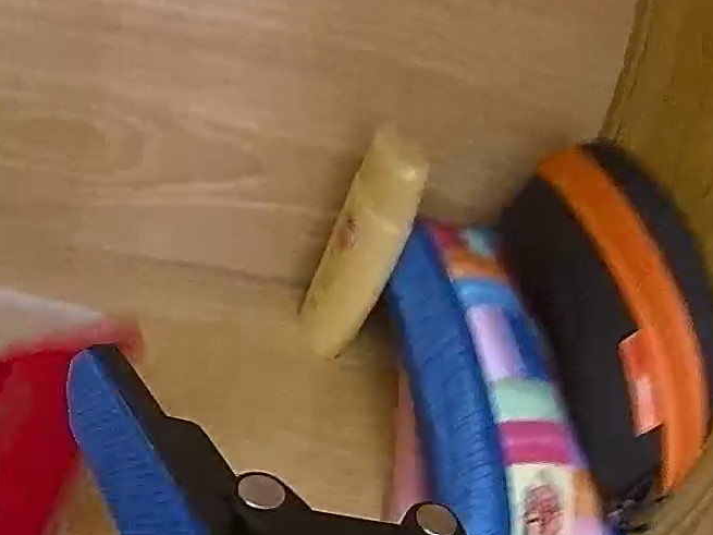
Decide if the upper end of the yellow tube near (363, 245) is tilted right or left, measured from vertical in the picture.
right
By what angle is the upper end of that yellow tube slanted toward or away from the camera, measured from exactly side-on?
30 degrees toward the camera
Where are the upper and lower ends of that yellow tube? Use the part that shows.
(405, 134) and (311, 352)
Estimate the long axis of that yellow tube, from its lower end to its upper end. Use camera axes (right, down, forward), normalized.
(0.38, -0.77, -0.51)
